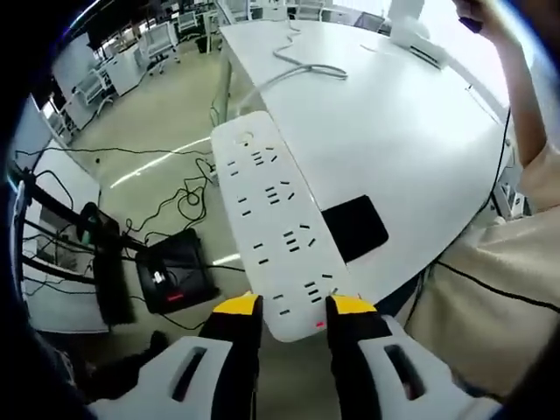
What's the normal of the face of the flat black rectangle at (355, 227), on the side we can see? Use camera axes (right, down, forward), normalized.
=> [0.00, -0.39, -0.92]
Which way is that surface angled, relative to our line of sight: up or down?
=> Up
